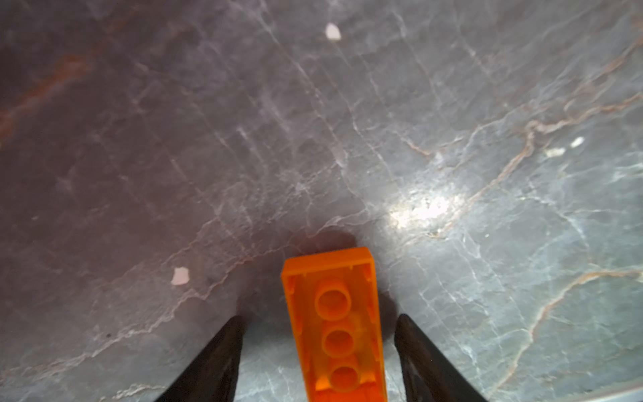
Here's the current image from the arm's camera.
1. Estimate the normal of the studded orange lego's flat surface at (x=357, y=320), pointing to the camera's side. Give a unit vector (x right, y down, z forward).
[0.04, 0.29, -0.96]
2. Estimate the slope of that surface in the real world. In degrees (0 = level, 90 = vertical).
2°
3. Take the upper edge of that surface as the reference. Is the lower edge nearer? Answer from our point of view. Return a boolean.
false
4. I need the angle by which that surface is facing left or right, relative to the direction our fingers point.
1° right
